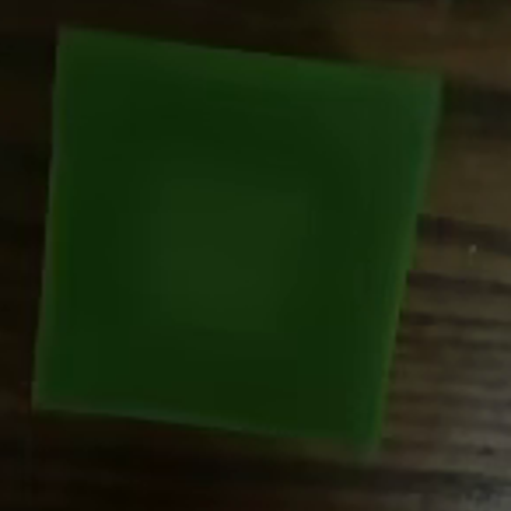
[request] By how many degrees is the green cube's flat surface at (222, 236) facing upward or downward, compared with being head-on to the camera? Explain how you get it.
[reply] Normal (right, down, forward): x=0.06, y=0.02, z=-1.00
Result: 0 degrees
